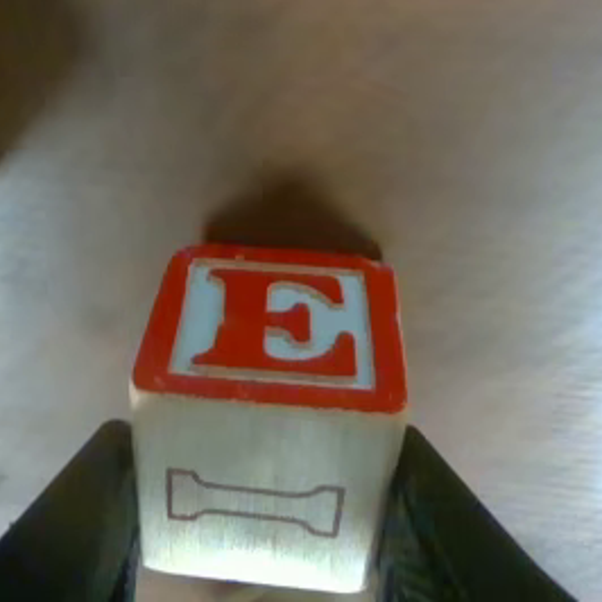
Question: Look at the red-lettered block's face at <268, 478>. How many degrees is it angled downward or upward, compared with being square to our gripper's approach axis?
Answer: 0 degrees.

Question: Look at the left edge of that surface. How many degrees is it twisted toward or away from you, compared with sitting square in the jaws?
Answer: Away by 3 degrees.

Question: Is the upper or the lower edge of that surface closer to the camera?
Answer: Upper.

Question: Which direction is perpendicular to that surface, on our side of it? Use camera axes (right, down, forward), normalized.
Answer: (-0.02, 0.55, -0.84)

